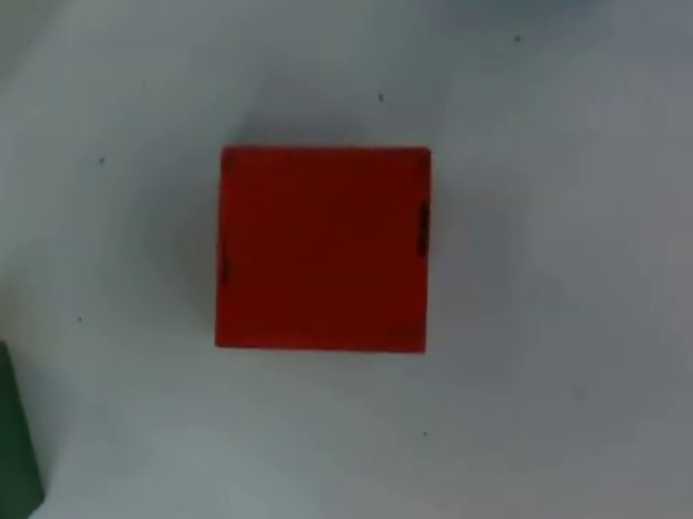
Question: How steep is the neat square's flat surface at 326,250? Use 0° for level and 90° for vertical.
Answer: 1 degree

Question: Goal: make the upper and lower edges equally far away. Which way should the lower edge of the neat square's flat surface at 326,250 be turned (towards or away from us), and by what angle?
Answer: turn it 5 degrees away from us

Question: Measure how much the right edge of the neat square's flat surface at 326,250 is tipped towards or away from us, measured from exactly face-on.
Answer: 5 degrees away

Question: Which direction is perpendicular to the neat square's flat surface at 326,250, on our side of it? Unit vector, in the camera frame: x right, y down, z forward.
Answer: [0.10, -0.07, -0.99]

